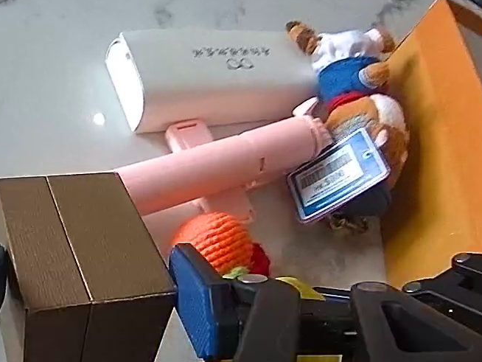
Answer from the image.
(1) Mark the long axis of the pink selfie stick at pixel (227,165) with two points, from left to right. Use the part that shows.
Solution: (124,196) and (328,132)
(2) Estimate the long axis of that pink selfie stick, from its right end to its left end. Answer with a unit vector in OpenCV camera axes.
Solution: (-0.81, 0.27, -0.52)
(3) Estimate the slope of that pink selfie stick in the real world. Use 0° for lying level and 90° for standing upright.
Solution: 7°
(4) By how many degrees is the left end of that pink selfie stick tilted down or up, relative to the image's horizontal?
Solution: 18° down
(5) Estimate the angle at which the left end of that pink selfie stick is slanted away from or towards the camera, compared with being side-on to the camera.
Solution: 32° towards
